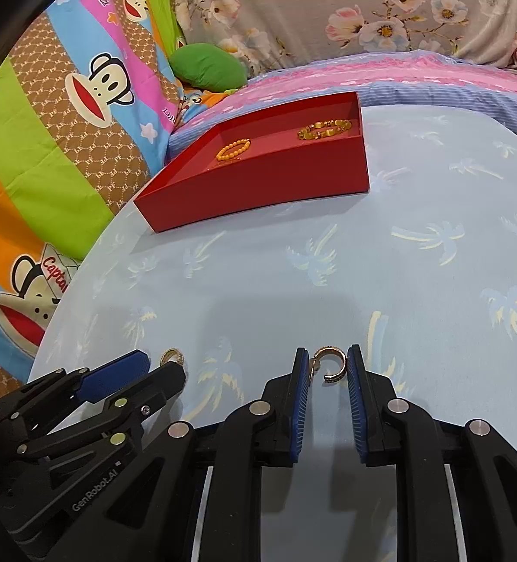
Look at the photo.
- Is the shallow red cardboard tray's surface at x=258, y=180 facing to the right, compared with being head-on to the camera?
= No.
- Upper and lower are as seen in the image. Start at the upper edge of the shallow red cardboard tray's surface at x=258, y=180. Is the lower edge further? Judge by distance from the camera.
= Yes.
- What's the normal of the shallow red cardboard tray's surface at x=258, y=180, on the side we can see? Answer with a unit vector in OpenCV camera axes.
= (-0.21, 0.79, -0.57)
